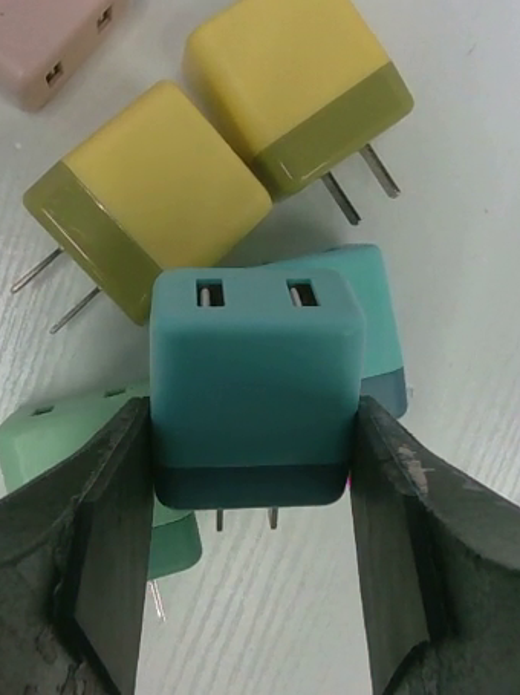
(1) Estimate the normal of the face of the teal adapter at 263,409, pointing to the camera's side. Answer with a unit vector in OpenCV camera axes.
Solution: [0.07, 0.41, -0.91]
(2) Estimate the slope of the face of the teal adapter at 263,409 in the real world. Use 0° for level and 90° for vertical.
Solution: 19°.
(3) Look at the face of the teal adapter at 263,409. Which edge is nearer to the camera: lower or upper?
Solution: Upper.
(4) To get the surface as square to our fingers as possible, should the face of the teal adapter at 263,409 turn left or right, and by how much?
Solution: Turn it left by 5°.
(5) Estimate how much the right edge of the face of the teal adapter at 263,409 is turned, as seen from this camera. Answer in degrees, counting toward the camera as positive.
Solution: -5
